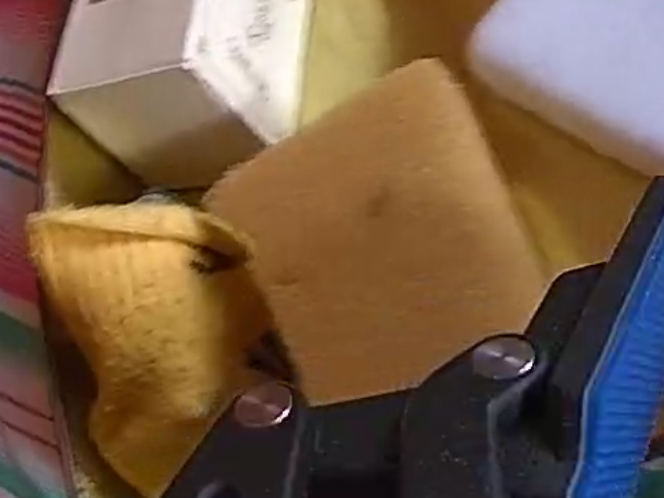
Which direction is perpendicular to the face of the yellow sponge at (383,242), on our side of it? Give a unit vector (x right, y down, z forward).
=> (-0.39, -0.41, -0.82)
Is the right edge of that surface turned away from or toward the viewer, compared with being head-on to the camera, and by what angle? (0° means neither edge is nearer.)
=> 22° toward.
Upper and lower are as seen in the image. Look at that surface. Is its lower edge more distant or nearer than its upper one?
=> Nearer.
